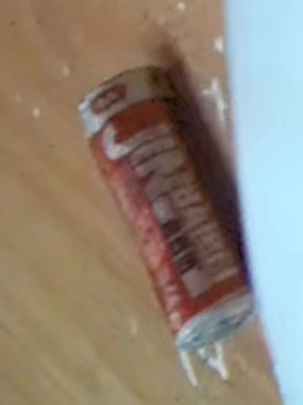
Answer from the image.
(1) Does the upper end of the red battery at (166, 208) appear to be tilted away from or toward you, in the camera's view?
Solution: Away
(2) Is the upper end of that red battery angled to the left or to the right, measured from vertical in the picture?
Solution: Left
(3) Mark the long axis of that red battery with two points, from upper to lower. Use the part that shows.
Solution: (112, 76) and (221, 341)
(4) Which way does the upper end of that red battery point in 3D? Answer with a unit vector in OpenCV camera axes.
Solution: (-0.39, -0.84, 0.38)
